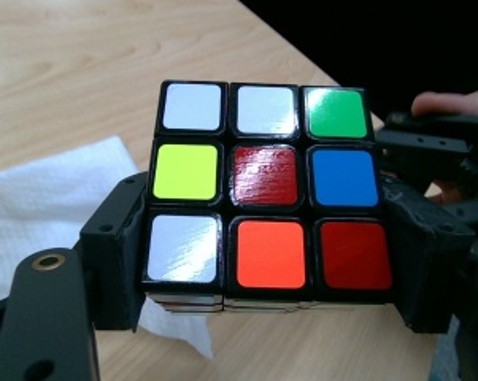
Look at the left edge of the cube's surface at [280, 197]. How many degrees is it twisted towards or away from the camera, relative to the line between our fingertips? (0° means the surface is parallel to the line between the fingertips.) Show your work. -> Normal (right, down, forward): x=0.03, y=-0.38, z=-0.92
Line between the fingertips: x=1.00, y=0.00, z=0.05
Result: 1 deg away.
